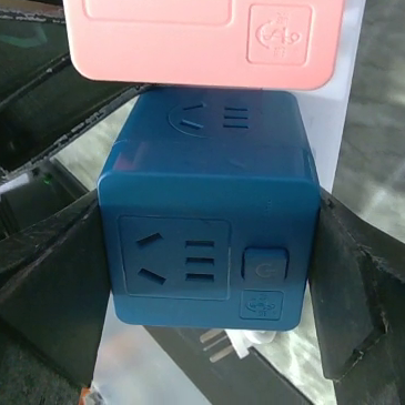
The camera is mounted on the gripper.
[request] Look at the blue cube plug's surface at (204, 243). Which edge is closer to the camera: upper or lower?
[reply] the upper edge
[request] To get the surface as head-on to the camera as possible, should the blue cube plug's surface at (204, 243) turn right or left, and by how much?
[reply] turn it right by 7 deg
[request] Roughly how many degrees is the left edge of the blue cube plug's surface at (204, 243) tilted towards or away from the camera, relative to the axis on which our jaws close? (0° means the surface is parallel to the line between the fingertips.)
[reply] away from the camera by 2 deg
